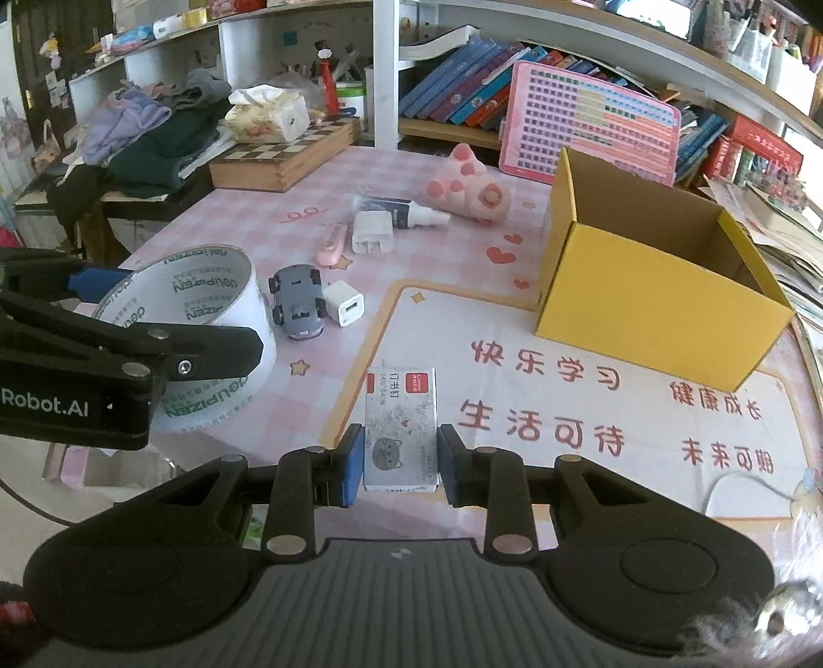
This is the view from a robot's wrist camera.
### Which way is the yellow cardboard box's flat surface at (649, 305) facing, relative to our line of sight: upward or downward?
Downward.

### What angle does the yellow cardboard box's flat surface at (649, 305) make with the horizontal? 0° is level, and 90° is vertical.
89°.

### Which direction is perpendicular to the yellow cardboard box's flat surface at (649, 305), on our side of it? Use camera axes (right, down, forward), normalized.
(-0.30, 0.69, -0.66)

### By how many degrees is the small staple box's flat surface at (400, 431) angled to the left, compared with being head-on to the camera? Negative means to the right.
0

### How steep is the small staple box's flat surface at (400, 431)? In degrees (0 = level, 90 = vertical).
12°.

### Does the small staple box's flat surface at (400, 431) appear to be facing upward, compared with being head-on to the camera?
Yes.

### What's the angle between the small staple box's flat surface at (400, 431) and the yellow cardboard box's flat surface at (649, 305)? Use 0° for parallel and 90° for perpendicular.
79°.

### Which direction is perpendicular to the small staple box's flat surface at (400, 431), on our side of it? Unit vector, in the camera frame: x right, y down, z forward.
(0.02, -0.52, -0.85)

